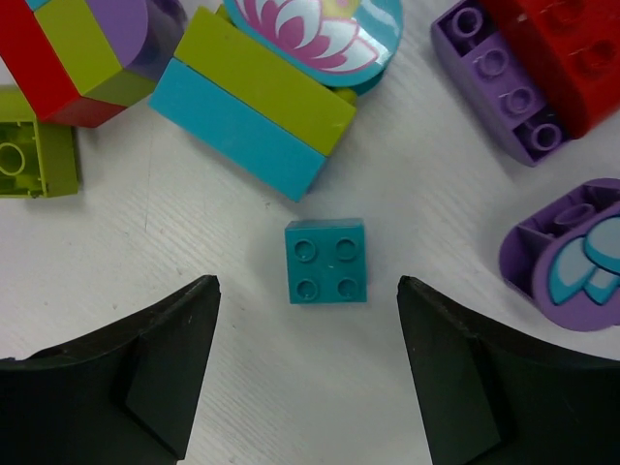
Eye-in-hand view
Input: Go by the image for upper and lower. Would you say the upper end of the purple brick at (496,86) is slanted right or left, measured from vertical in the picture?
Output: left
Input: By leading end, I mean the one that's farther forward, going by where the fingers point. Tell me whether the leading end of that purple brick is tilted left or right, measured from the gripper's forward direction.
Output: left
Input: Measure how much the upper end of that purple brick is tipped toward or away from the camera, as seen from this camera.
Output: 4° toward the camera
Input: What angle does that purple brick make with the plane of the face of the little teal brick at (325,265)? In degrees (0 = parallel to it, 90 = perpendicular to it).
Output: 3°
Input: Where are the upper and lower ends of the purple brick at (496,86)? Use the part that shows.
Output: (444,13) and (546,158)
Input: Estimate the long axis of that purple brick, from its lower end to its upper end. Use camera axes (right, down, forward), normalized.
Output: (-0.61, -0.79, -0.09)
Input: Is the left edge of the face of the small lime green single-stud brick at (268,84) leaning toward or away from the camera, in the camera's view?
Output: away from the camera
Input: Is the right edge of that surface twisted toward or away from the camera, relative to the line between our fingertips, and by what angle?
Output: 4° toward the camera
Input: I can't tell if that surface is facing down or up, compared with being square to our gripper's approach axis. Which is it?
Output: up
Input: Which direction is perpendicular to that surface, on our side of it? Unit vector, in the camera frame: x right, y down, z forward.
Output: (-0.07, 0.19, -0.98)
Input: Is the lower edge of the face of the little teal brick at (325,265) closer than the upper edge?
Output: no
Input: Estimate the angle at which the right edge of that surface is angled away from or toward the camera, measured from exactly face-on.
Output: 1° toward the camera
